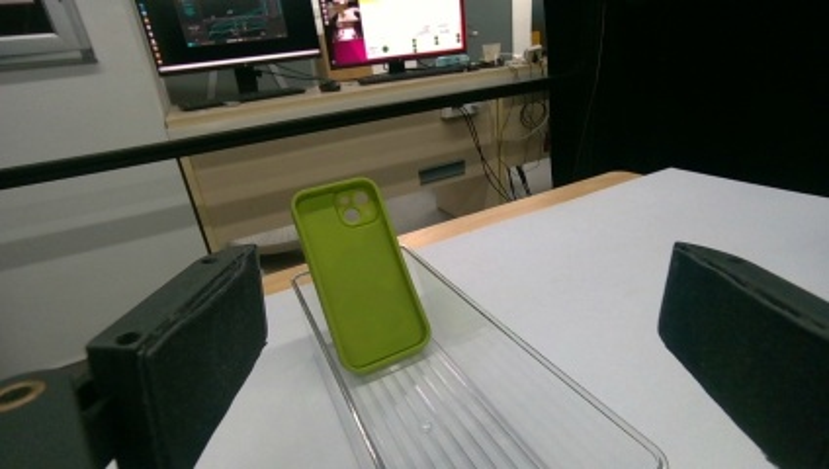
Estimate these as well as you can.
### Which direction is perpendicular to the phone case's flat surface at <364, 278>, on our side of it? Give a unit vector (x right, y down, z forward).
x=0.26, y=-0.30, z=-0.92

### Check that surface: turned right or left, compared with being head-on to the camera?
right

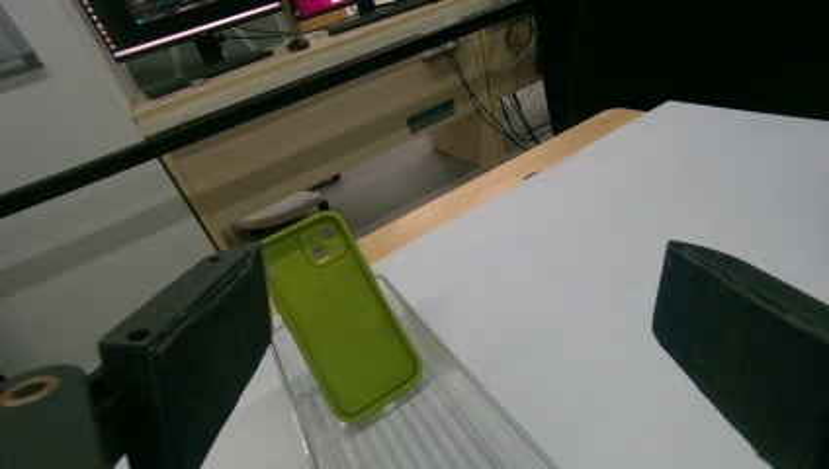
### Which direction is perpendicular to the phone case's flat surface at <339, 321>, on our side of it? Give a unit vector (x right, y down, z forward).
x=0.21, y=-0.19, z=-0.96

